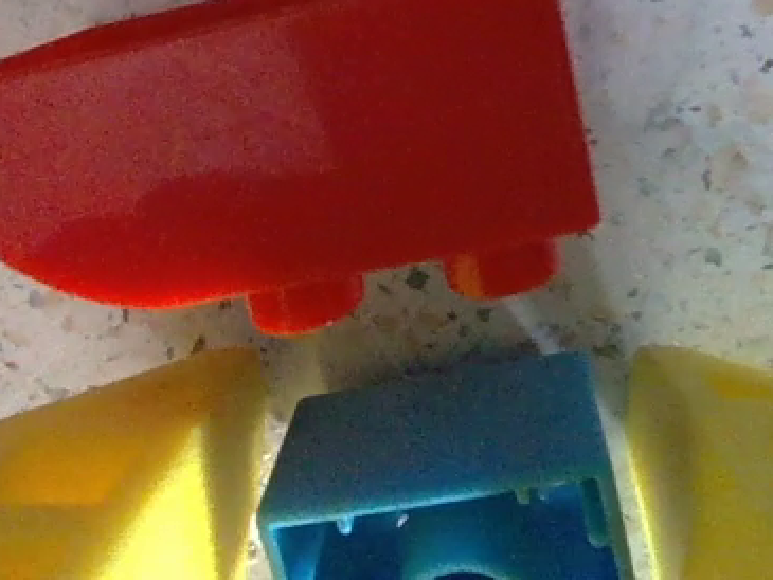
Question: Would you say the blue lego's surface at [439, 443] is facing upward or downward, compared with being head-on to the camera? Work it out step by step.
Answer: Normal (right, down, forward): [-0.23, -0.90, -0.36]
Result: upward

